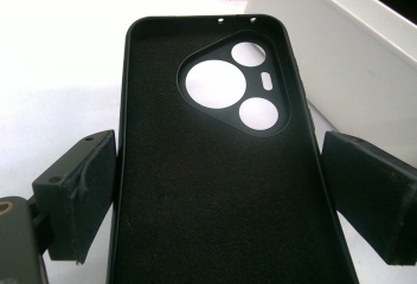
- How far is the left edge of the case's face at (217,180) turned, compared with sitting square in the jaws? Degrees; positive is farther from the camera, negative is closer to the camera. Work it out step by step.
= Normal (right, down, forward): (0.04, -0.41, -0.91)
Line between the fingertips: (1.00, 0.00, 0.06)
Result: 1
